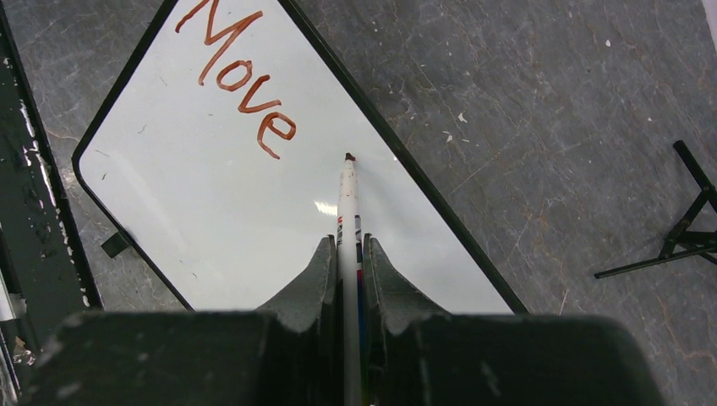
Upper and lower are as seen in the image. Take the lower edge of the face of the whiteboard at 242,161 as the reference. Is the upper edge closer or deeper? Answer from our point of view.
closer
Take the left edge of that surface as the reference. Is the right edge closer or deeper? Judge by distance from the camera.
closer
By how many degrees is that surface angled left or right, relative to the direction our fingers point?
23° left
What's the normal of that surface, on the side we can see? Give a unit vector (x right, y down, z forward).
[-0.35, 0.34, -0.87]
